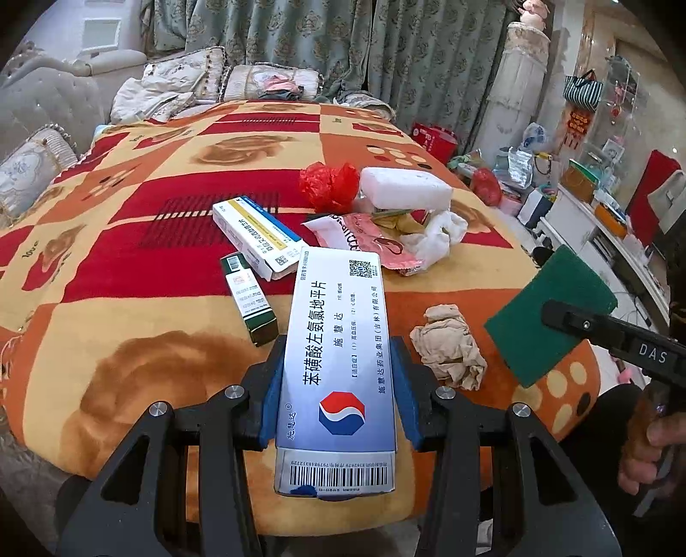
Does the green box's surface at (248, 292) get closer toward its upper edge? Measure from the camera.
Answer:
no
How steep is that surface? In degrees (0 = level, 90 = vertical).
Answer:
1°
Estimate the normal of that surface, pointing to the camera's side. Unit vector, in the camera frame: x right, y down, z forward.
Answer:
x=0.15, y=-0.69, z=-0.71
